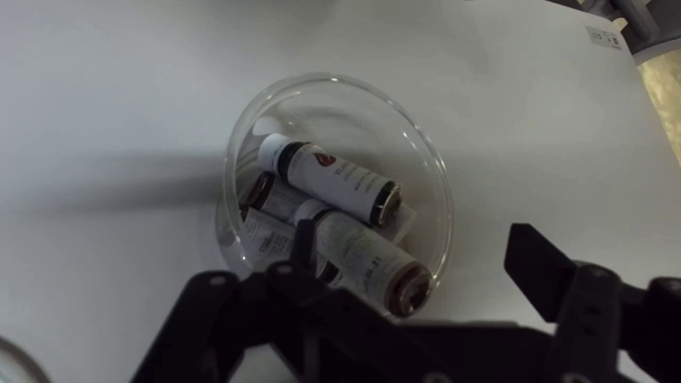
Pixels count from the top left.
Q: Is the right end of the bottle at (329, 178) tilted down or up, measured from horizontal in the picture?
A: down
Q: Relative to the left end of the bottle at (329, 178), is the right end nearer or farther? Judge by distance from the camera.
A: nearer
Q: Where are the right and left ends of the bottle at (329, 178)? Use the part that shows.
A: (396, 211) and (261, 145)
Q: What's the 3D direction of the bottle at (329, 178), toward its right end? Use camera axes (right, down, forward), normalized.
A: (0.86, 0.43, -0.27)
